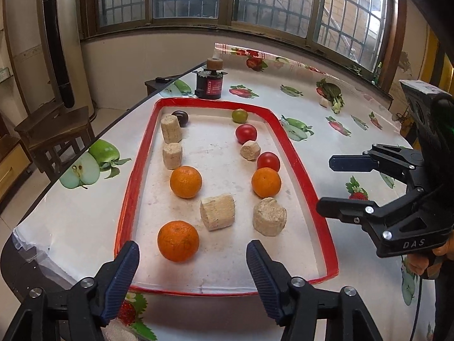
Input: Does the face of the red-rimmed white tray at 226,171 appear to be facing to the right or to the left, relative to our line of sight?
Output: right
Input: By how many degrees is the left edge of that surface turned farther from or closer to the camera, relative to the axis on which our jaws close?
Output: 2° closer
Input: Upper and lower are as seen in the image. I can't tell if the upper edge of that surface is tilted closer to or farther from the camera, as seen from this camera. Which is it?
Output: farther
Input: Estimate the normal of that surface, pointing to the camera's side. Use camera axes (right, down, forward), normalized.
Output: [0.18, -0.70, -0.70]
